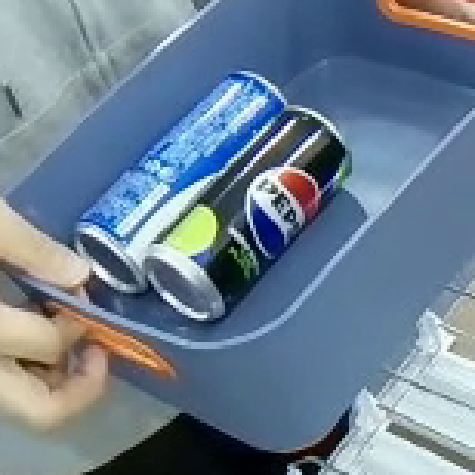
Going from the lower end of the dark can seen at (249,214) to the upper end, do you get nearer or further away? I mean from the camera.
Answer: Further away.
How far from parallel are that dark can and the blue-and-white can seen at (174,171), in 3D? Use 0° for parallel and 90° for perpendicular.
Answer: 5 deg.
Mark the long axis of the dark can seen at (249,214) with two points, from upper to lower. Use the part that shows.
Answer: (331,127) and (169,303)
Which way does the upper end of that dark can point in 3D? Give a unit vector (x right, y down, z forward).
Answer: x=0.59, y=-0.66, z=0.46
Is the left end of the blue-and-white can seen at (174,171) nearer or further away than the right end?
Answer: Nearer.
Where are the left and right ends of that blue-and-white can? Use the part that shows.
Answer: (84,264) and (267,82)
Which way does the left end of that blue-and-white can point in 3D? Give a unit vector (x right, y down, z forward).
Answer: x=-0.63, y=0.67, z=-0.39
